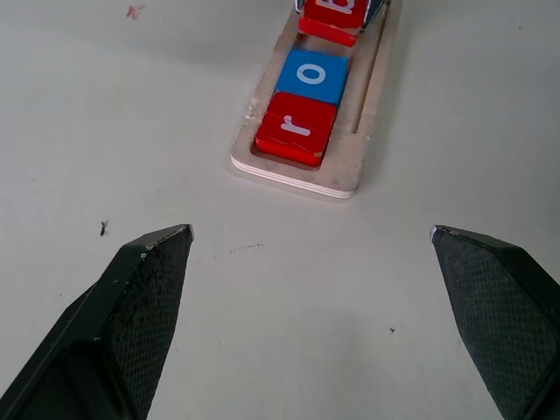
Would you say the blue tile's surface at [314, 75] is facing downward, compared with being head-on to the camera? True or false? False.
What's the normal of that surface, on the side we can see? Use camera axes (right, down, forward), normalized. (0.05, -0.41, -0.91)
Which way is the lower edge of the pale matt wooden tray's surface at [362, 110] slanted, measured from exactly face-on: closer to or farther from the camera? Closer to the camera.
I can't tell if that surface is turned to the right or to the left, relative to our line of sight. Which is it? To the right.
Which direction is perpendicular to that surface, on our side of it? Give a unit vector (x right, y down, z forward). (0.18, -0.35, -0.92)
